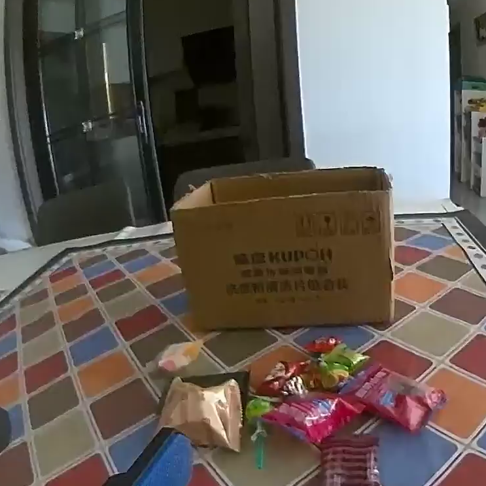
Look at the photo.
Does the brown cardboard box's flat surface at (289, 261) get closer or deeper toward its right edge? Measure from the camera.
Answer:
Closer
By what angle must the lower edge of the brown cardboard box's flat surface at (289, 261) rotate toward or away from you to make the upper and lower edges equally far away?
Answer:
Turn it 24° toward me
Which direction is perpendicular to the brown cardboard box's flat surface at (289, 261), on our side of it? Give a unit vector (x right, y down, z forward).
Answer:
x=-0.24, y=0.37, z=-0.90
